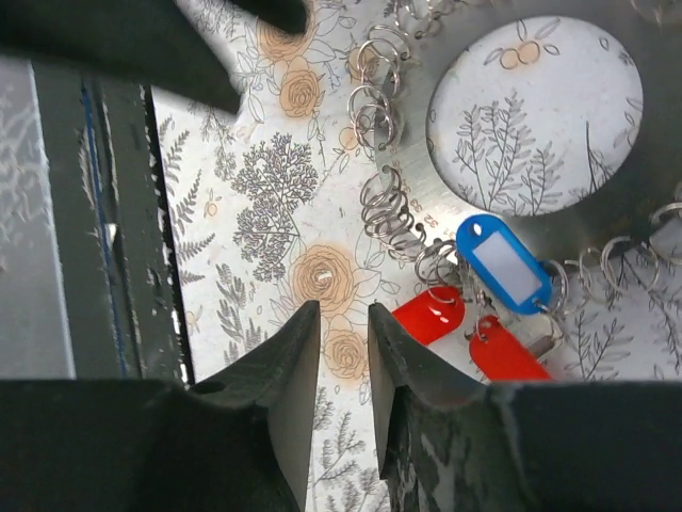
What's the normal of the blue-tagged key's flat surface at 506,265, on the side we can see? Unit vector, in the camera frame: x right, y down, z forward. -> [-0.12, -0.10, -0.99]
